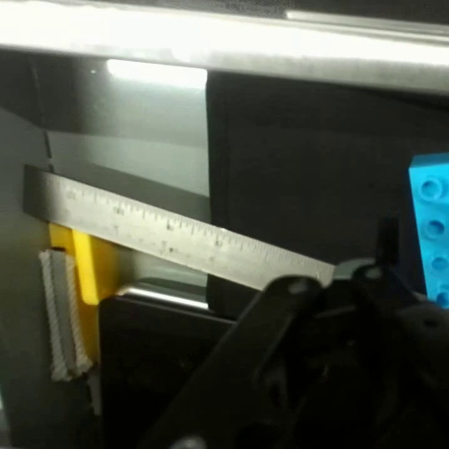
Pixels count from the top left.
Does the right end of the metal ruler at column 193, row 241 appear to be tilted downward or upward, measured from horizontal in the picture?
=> Downward
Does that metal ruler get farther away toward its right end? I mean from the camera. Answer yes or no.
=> No
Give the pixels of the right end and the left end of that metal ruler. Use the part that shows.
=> column 332, row 281 and column 13, row 190
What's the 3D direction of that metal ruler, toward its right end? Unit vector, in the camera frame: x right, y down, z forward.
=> [0.88, 0.27, -0.40]
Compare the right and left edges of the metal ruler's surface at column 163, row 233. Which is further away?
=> The left edge
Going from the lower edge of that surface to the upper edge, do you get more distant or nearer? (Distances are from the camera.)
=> Nearer
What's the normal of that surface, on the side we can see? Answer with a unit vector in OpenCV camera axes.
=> [-0.46, 0.19, -0.87]
